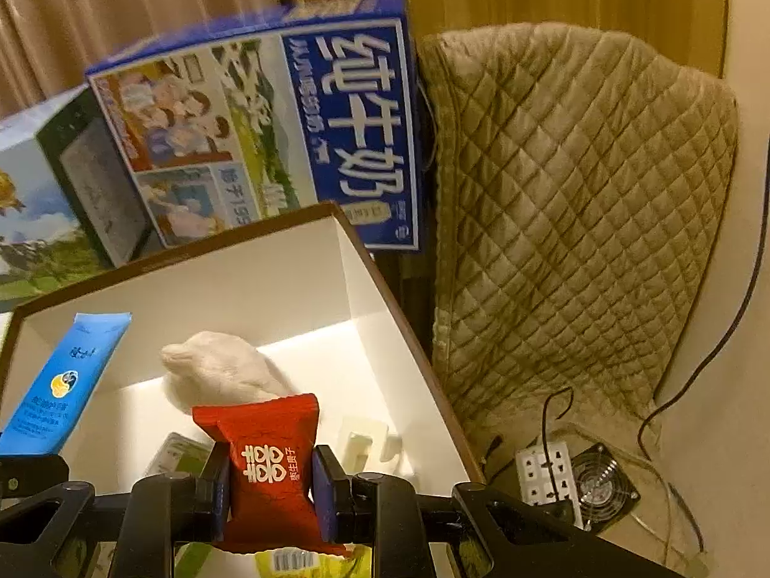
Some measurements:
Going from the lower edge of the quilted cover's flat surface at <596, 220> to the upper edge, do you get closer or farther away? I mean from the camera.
closer
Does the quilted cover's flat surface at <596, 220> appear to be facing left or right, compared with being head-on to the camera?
right
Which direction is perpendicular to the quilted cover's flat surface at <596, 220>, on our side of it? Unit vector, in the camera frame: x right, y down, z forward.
(0.09, 0.58, -0.81)
